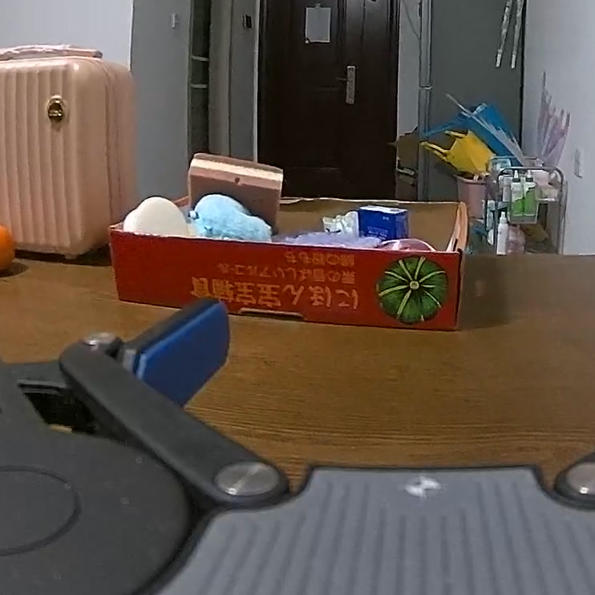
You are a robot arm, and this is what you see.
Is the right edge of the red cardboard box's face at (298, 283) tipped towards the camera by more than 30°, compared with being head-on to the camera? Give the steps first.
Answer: Normal (right, down, forward): [-0.27, 0.37, -0.89]
Result: Nope.
